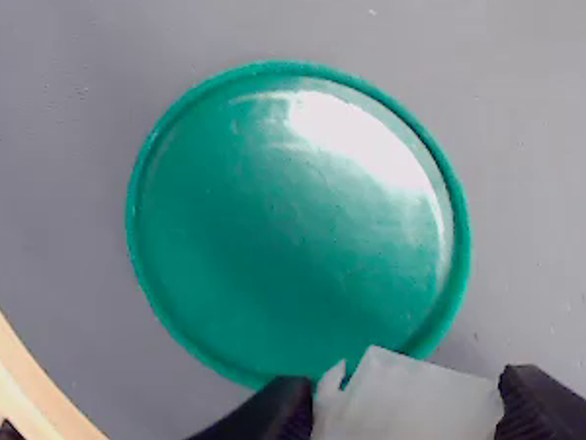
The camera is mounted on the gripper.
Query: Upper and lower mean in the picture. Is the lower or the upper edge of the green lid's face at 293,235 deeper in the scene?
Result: Lower
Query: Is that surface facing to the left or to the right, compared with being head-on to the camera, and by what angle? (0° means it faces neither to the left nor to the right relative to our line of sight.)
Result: 10° left
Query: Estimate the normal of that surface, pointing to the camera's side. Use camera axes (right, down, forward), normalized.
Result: (-0.18, 0.16, -0.97)
